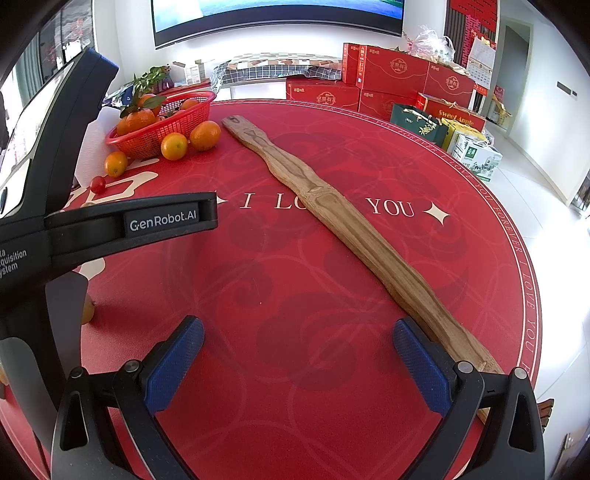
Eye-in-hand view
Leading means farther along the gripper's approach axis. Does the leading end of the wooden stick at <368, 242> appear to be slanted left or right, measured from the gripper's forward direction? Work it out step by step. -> Ends: upper <225, 116>; lower <488, 387>
Axis, lower to upper (right, down, forward): (-0.52, -0.65, 0.55)
Fingers: (0.01, -0.20, 0.98)
Result: Left
